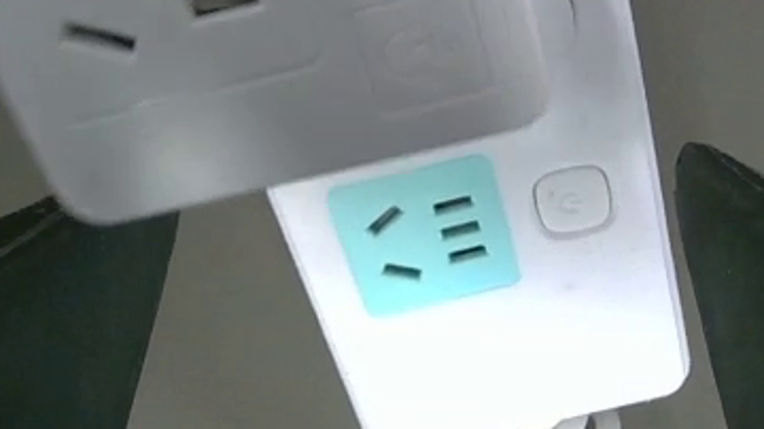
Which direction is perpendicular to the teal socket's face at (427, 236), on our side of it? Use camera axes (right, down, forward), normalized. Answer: (0.00, 0.59, -0.81)
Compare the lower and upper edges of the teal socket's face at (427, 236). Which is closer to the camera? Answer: the upper edge
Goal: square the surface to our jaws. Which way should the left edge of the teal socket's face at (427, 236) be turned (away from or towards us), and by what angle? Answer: turn it 3° away from us
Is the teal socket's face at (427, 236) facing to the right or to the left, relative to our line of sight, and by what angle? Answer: 3° to the right
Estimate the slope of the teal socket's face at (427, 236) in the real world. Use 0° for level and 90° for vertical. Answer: 1°
